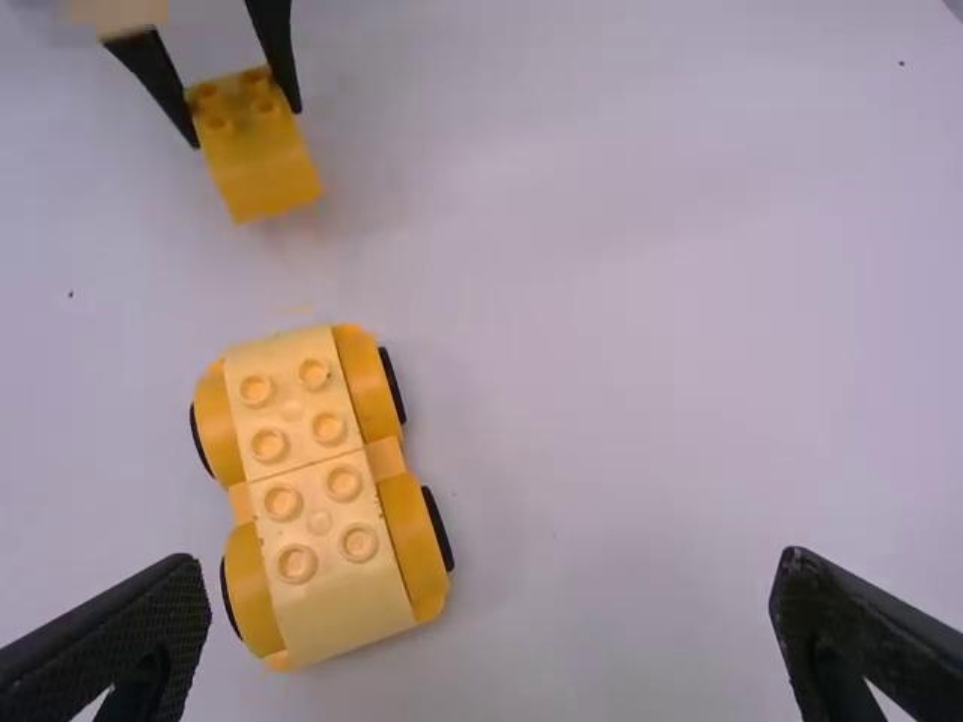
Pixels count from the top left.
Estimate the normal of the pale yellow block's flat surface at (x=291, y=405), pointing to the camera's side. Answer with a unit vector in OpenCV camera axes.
x=0.09, y=-0.36, z=-0.93
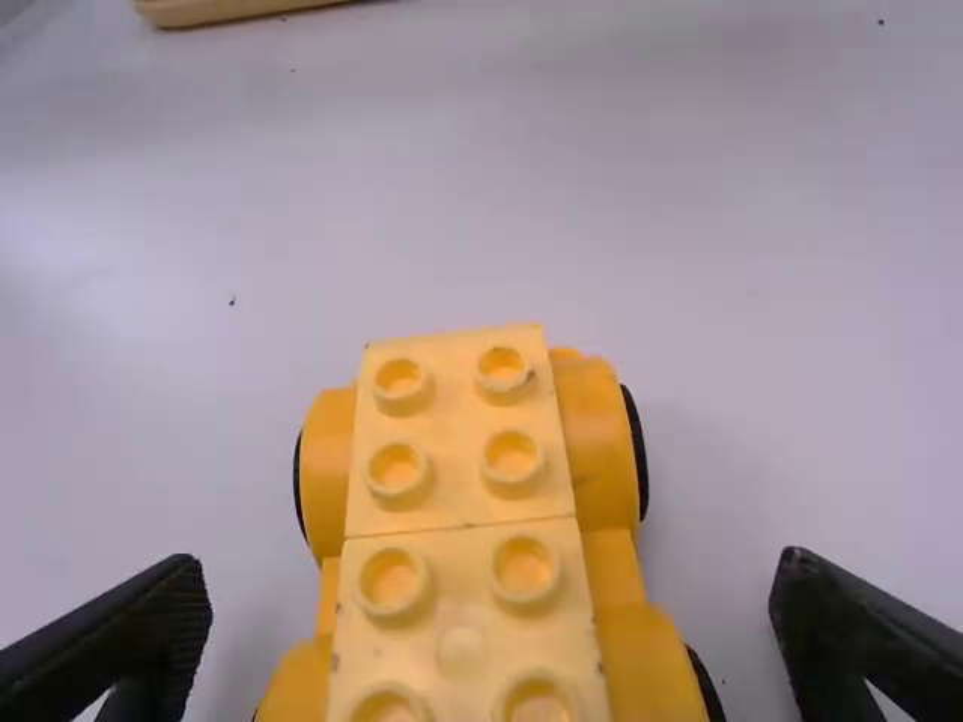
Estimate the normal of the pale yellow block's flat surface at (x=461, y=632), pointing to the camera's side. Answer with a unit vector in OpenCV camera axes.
x=-0.13, y=-0.65, z=-0.75
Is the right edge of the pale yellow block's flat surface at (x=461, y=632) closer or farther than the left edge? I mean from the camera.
closer
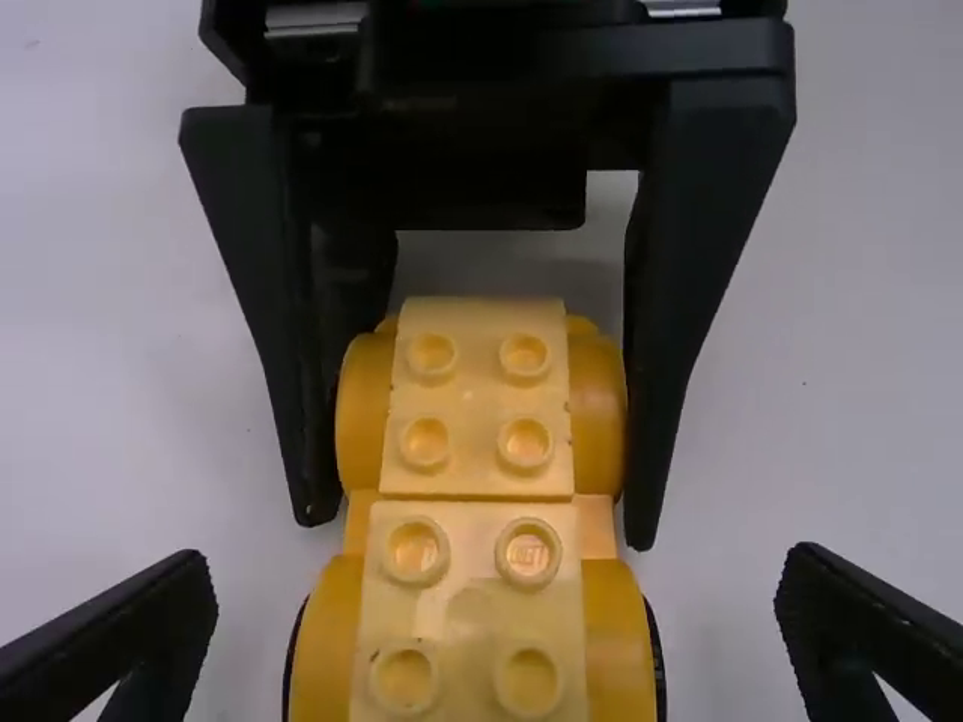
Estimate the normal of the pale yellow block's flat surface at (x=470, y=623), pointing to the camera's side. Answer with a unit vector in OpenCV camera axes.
x=-0.05, y=-0.46, z=-0.89
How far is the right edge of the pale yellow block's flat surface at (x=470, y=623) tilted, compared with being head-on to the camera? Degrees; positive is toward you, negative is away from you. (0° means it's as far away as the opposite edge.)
4
